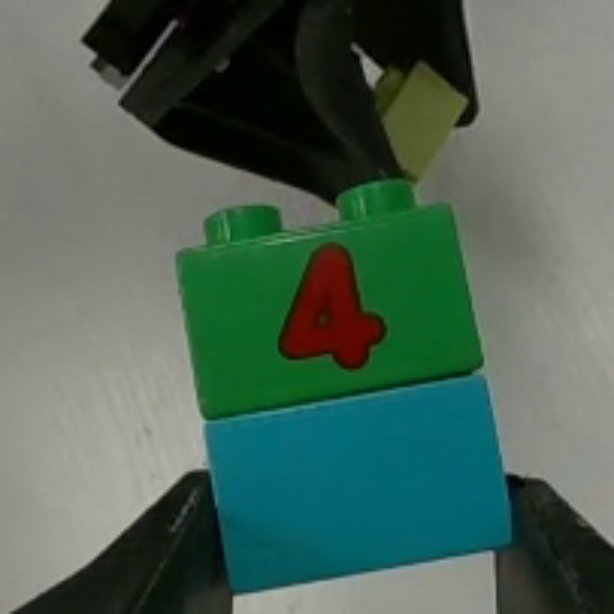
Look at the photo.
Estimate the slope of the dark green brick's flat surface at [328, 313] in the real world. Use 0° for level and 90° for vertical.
18 deg.

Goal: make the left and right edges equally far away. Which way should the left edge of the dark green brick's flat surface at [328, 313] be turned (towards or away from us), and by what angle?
Turn it towards us by 1 deg.

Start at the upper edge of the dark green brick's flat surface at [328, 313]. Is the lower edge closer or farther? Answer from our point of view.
Closer.

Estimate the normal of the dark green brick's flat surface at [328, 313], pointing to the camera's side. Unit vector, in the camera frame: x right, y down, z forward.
[-0.04, -0.15, -0.99]

